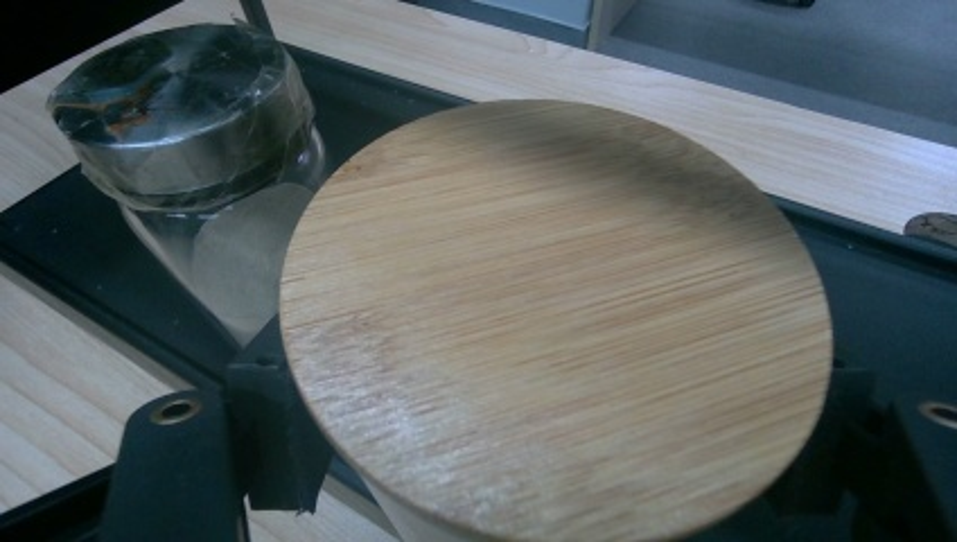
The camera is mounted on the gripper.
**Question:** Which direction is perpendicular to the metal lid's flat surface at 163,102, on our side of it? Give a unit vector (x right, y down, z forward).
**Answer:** [-0.02, -0.56, -0.83]

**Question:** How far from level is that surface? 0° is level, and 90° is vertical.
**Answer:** 2°.

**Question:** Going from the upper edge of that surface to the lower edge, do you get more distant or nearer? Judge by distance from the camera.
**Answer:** Nearer.

